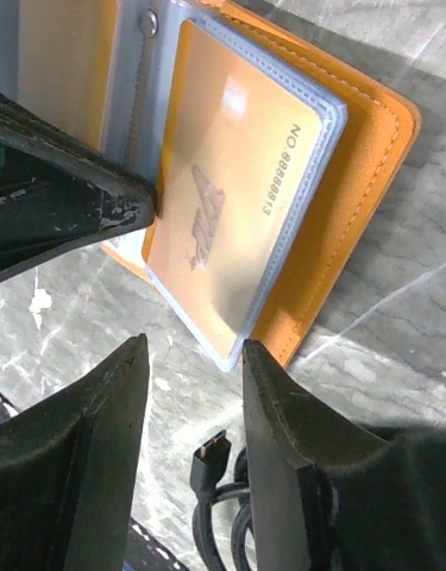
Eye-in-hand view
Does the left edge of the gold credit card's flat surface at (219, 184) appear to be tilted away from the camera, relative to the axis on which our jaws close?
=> yes
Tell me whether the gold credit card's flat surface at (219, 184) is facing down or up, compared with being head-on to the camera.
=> down
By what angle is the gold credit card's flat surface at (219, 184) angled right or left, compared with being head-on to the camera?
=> 51° left
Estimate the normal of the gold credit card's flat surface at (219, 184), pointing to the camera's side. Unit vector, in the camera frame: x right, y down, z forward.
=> (-0.76, 0.30, -0.58)
